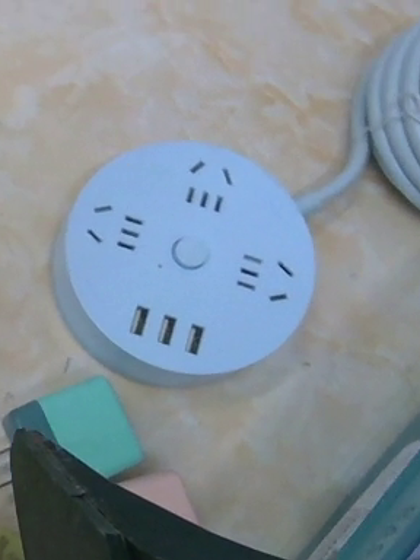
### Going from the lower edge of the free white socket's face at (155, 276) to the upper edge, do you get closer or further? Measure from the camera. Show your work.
Normal (right, down, forward): x=0.39, y=-0.32, z=-0.86
Result: Further

